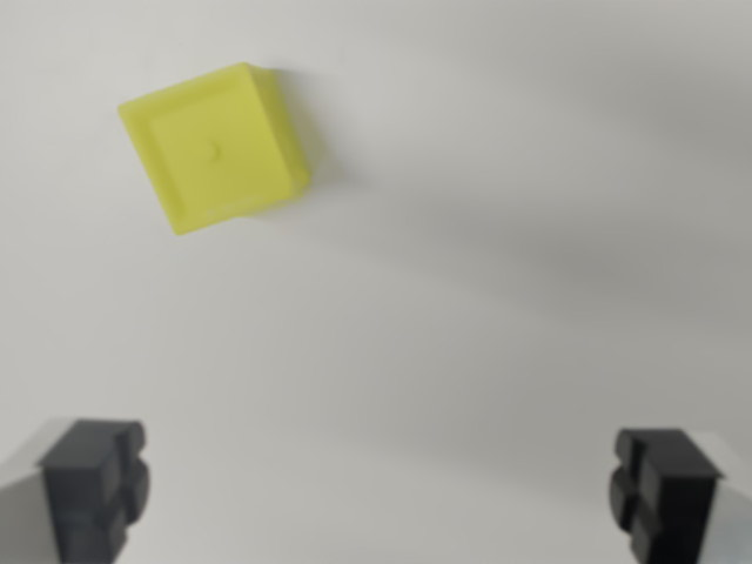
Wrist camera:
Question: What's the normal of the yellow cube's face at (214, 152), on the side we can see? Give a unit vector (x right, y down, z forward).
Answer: x=-0.04, y=0.28, z=-0.96

